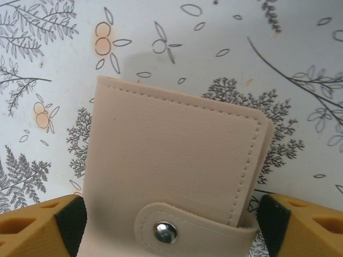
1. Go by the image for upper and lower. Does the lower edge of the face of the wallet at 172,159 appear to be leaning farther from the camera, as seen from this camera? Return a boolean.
true
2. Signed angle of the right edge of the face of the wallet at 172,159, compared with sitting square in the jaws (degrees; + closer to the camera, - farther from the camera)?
15
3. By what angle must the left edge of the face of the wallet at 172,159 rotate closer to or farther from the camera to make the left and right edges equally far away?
turn it closer to the camera by 15 degrees
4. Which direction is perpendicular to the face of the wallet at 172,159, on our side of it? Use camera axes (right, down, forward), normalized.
x=-0.26, y=0.16, z=-0.95
